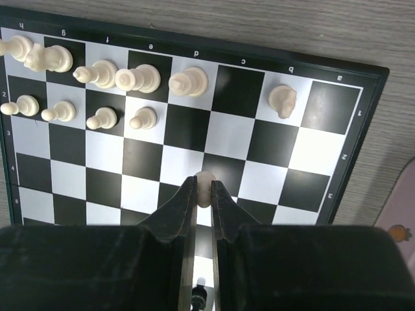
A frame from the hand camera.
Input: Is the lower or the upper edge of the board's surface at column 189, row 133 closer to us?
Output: The upper edge.
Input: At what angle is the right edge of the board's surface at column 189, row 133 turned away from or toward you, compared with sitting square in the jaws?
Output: 7° toward me.
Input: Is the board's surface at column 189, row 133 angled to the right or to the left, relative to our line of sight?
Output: To the left.
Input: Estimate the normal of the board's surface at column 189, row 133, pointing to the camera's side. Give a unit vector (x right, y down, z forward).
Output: [-0.13, 0.32, -0.94]
